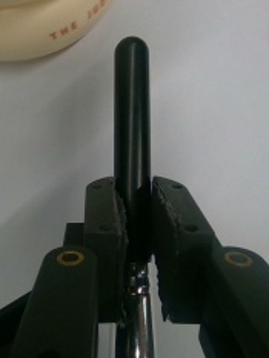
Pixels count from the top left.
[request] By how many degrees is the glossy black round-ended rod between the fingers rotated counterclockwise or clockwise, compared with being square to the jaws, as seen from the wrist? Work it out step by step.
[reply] Ends: upper (129, 37); lower (137, 260)
Axis, lower to upper (right, down, forward): x=-0.04, y=-0.99, z=0.10
Fingers: x=-0.08, y=-0.29, z=0.95
Result: 2 degrees counterclockwise
